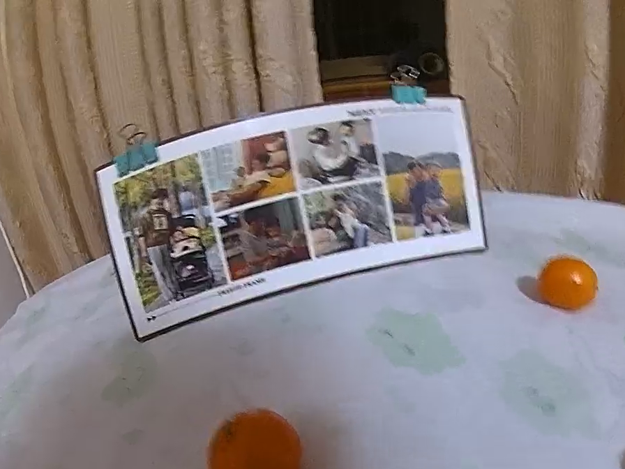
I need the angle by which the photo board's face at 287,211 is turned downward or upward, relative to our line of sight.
5 degrees upward
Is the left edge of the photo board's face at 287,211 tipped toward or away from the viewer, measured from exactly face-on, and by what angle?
5 degrees toward the viewer
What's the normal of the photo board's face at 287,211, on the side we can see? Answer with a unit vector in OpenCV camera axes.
[0.15, -0.04, -0.99]
